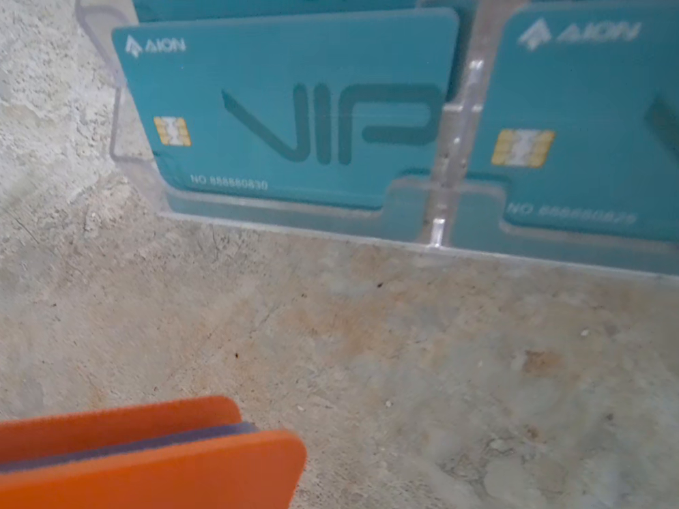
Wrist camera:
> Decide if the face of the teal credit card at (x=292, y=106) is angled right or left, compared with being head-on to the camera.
left
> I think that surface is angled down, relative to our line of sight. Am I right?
yes
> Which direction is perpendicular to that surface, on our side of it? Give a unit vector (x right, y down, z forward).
x=-0.27, y=0.68, z=-0.68
